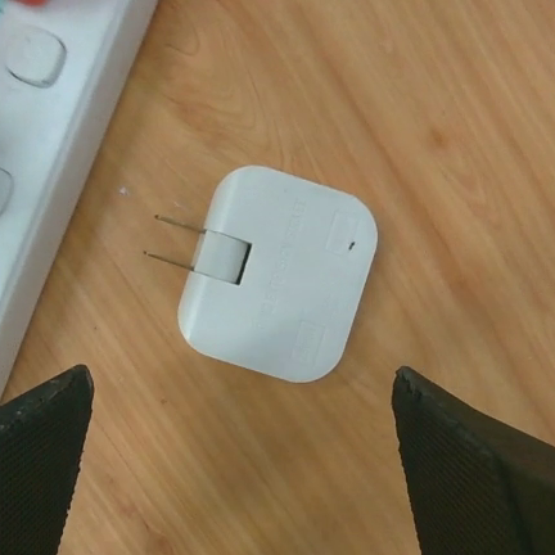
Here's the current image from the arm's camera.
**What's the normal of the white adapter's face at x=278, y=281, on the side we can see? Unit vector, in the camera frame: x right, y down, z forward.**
(0.21, 0.00, -0.98)

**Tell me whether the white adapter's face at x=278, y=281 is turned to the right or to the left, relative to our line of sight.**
To the right

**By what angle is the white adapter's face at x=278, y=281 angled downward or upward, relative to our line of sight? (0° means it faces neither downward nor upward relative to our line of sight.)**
1 degree downward

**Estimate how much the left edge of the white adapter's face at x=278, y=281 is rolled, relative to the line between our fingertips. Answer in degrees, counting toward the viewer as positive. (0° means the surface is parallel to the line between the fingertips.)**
11

